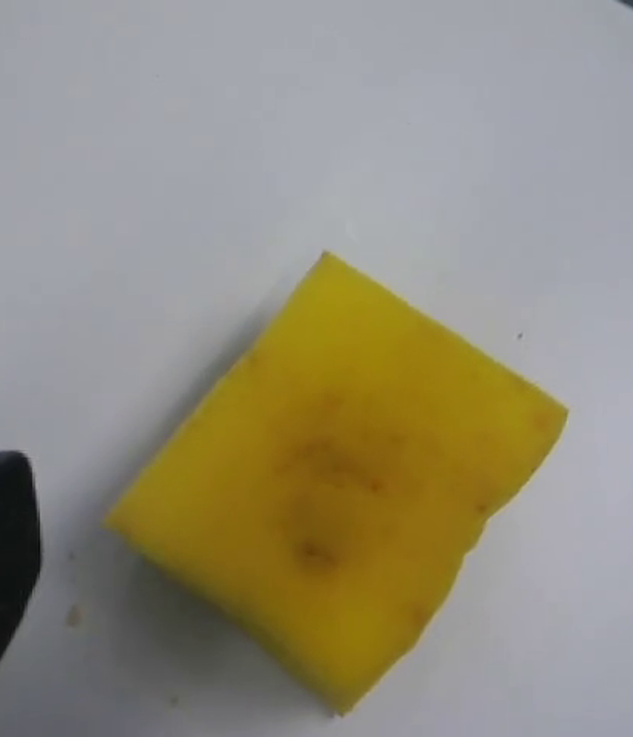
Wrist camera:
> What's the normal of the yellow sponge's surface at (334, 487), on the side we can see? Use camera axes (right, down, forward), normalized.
x=0.05, y=-0.31, z=-0.95
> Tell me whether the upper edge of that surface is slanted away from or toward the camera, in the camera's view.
away from the camera
